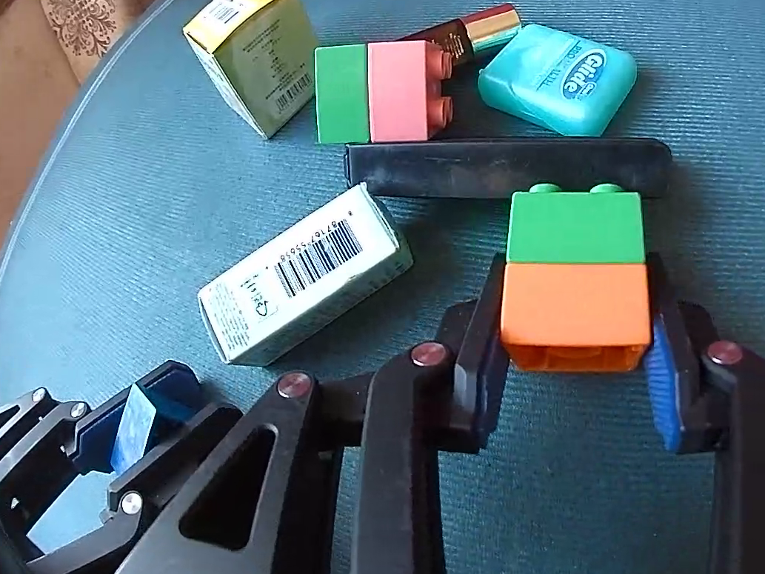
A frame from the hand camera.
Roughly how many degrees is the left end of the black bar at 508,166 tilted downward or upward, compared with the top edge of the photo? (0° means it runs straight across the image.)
Downward by 3 deg.
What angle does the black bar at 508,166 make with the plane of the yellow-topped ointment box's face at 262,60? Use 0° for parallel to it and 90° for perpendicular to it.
58 deg.
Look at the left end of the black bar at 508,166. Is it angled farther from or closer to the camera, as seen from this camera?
Farther from the camera.
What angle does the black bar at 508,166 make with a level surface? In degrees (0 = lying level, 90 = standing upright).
3 deg.
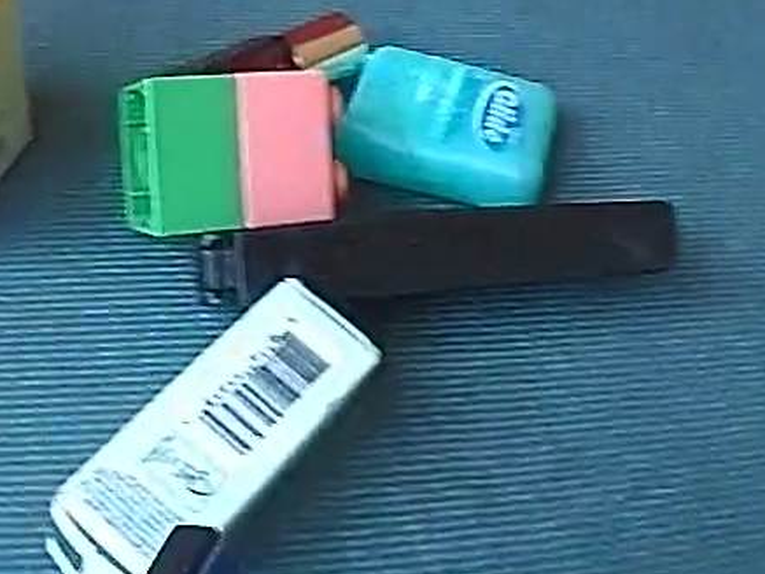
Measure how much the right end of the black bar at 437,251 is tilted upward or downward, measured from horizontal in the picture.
Upward by 4 deg.
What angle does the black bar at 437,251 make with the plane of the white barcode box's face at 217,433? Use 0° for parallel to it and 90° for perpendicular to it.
9 deg.
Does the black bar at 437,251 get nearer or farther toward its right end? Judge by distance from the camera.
Farther.
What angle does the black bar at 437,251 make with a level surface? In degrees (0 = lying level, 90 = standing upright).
1 deg.
